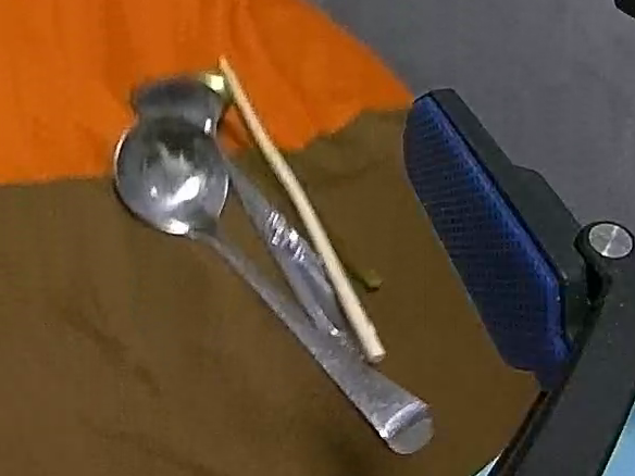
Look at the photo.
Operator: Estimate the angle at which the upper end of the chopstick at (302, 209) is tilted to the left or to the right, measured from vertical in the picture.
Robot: 29 degrees to the left
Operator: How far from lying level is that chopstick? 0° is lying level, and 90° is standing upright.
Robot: 3 degrees
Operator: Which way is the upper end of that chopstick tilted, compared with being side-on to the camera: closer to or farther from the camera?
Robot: farther from the camera
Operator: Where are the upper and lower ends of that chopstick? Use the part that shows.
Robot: (219, 58) and (383, 358)
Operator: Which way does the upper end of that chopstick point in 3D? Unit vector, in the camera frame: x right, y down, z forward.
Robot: x=-0.39, y=-0.71, z=0.59
